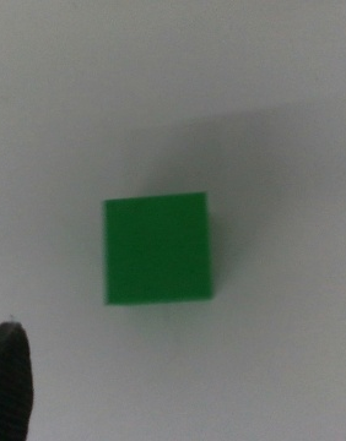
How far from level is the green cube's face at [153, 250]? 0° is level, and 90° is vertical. 5°
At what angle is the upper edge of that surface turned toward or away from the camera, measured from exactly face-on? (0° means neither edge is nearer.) 2° away
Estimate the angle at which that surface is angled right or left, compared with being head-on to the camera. 8° left
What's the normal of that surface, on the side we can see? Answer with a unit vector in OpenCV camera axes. (-0.10, -0.10, -0.99)
